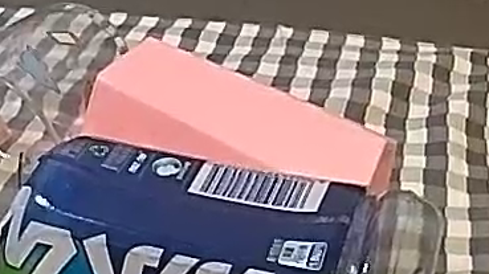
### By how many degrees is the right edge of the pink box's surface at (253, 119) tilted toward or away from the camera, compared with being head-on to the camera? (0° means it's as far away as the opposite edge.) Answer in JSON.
{"direction": "away", "degrees": 5}

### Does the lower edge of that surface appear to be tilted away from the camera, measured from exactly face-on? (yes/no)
No

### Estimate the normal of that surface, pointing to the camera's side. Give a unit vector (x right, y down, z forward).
(0.05, -0.71, -0.70)

